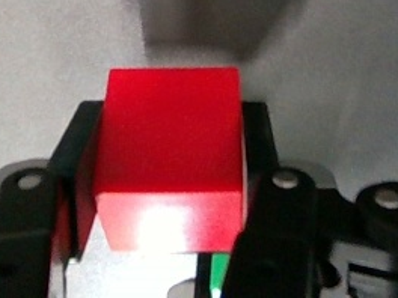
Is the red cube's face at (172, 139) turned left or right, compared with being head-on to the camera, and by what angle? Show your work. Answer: Normal (right, down, forward): [0.00, -0.46, -0.89]
Result: left by 2°
